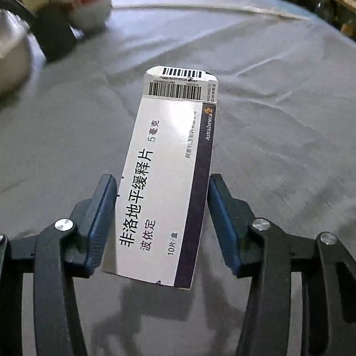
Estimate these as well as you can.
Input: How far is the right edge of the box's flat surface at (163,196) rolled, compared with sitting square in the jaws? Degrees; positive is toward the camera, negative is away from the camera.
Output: 9
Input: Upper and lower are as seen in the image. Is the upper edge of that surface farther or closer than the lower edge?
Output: Farther.
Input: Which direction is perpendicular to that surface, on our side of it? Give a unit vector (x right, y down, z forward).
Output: [-0.06, -0.27, -0.96]
